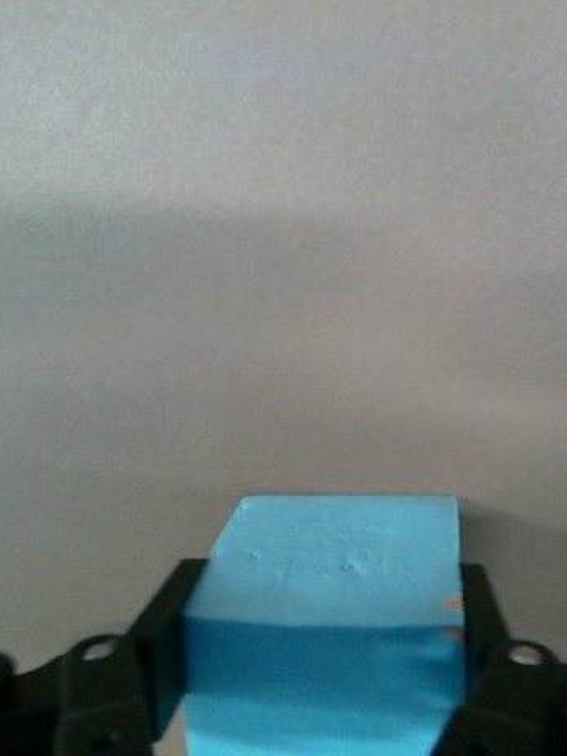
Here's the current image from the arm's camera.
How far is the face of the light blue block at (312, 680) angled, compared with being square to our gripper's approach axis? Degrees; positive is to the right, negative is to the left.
-6
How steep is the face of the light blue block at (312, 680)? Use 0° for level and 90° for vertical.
9 degrees
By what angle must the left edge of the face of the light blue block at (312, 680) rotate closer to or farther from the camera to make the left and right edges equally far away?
turn it 12 degrees closer to the camera
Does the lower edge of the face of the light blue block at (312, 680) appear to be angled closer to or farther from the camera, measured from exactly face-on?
farther
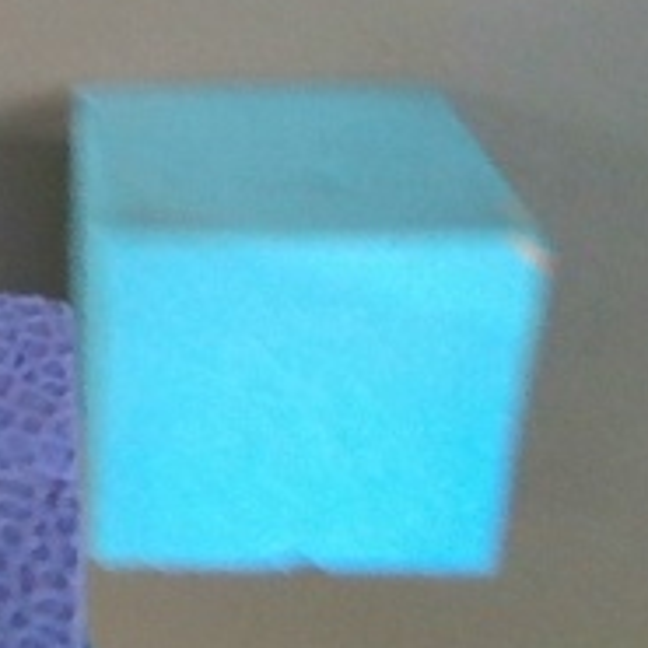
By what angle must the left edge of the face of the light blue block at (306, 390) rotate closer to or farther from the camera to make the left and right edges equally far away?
turn it 13 degrees farther from the camera
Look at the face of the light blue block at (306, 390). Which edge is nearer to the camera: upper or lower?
upper
